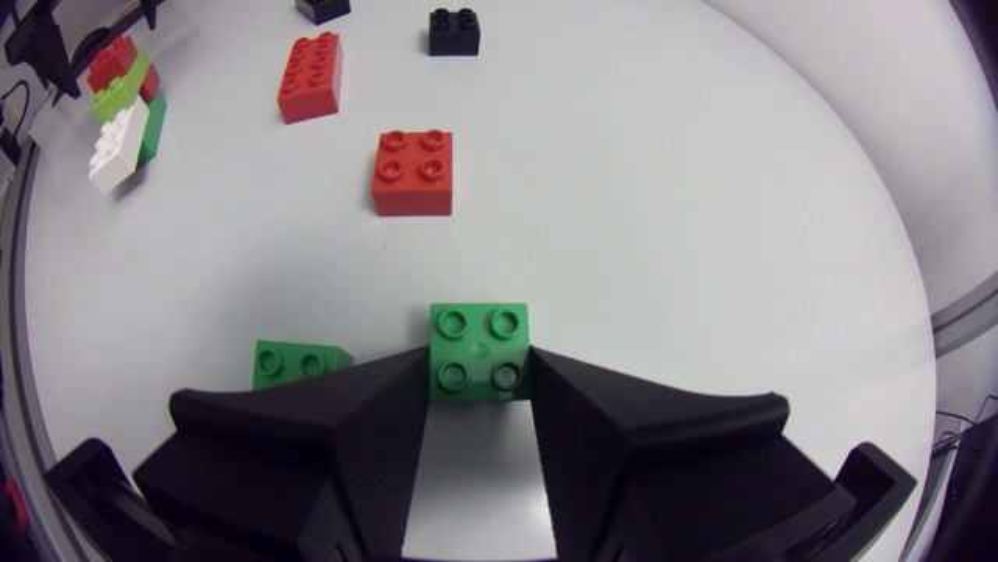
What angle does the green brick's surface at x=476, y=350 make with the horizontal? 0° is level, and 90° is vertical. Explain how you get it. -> Normal (right, down, forward): (0.04, -0.35, -0.94)
Up: (0.13, -0.35, -0.93)
Result: 5 degrees
